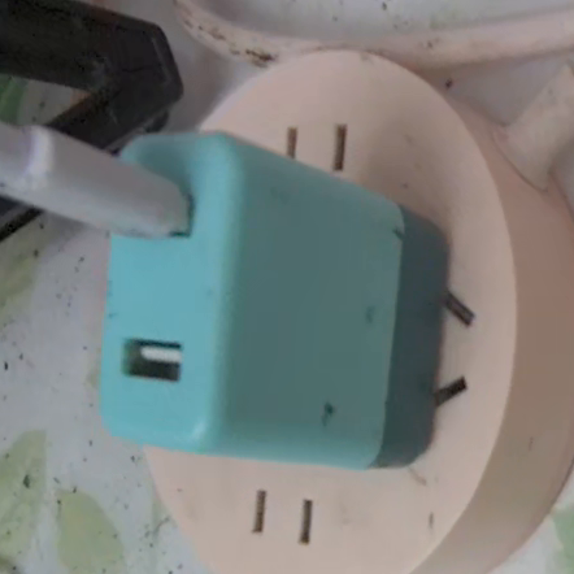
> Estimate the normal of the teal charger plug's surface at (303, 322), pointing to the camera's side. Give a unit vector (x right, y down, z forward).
x=0.53, y=0.00, z=-0.85
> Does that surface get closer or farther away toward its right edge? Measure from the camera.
Farther away.
